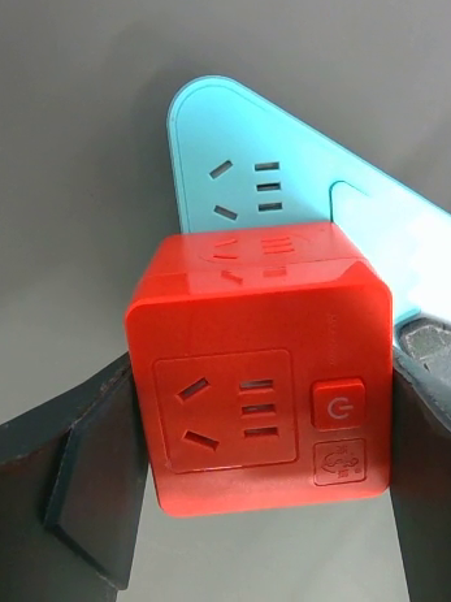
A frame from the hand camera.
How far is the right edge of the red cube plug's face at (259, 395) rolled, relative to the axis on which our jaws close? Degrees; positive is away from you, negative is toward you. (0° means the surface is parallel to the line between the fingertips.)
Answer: 5
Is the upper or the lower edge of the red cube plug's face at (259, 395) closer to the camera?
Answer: the upper edge
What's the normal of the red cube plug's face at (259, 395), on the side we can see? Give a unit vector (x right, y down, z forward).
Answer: x=-0.01, y=0.34, z=-0.94
